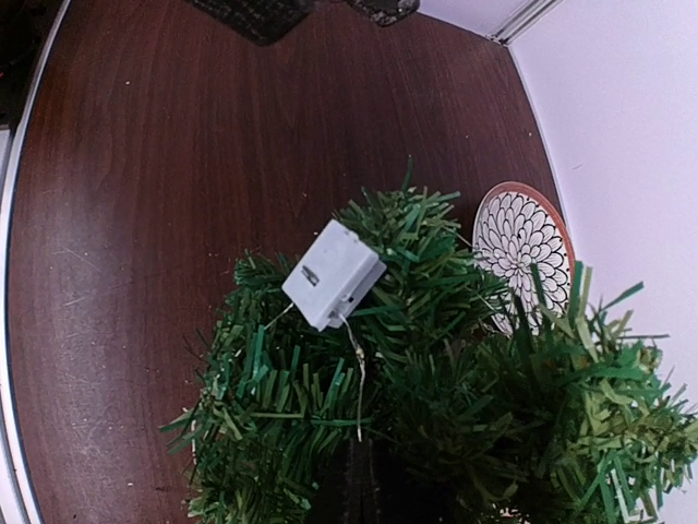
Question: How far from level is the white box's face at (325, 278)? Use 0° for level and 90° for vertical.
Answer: 53°.

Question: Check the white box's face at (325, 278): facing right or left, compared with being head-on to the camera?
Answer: Left.

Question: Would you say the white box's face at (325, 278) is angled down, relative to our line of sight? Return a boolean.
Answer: False

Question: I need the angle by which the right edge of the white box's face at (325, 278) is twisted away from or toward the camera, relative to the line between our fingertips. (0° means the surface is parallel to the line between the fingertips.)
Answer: 27° toward the camera.

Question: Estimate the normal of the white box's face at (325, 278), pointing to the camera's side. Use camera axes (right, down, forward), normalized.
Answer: (-0.48, -0.29, -0.83)

